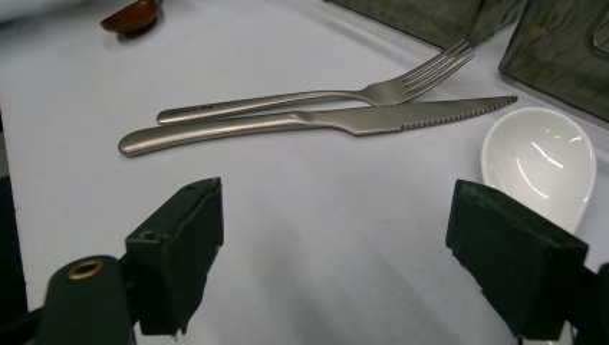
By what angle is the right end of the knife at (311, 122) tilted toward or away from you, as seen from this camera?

Toward by 5°.

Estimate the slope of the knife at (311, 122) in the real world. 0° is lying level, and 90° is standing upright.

0°.

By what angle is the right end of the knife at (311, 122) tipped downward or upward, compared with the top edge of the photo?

Up by 4°.

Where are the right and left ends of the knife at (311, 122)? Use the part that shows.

(516, 108) and (116, 136)

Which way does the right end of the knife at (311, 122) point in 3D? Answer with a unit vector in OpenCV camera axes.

(0.99, -0.06, -0.10)

